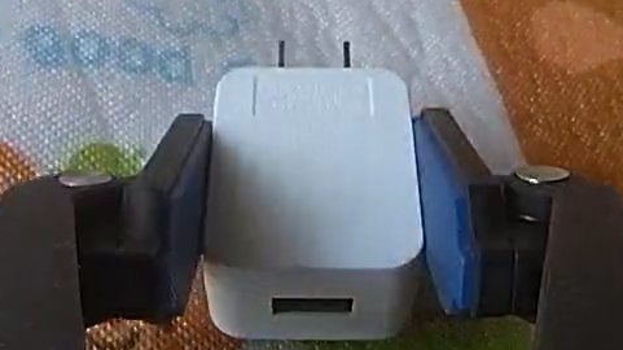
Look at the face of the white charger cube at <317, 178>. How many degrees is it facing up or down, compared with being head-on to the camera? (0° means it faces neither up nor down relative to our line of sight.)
41° up.
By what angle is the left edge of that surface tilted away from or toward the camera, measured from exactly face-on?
2° toward the camera.
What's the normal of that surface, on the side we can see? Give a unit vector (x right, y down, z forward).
[0.03, -0.66, -0.75]
